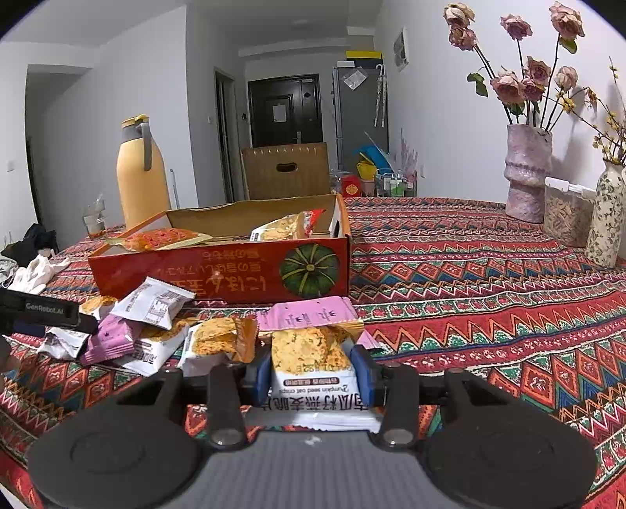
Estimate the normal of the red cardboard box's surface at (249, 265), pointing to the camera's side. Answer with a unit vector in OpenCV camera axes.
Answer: (-0.04, 0.42, -0.91)
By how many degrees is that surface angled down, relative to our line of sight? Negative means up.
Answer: 28
